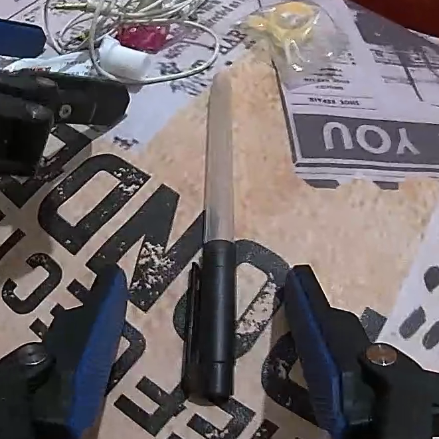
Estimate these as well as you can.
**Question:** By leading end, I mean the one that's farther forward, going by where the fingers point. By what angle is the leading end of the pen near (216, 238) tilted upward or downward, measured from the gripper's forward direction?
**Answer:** up by 35°

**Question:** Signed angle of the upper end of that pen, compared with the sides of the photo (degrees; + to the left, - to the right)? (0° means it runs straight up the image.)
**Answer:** -3

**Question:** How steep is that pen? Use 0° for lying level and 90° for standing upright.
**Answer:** 4°

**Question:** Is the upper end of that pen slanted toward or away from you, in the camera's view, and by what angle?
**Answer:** away by 37°

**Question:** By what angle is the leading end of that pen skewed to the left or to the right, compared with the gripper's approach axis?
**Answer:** right by 4°

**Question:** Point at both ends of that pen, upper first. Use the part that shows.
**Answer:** (223, 73) and (207, 403)

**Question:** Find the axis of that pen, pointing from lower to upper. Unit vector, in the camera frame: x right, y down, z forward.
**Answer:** x=0.03, y=-0.83, z=0.56

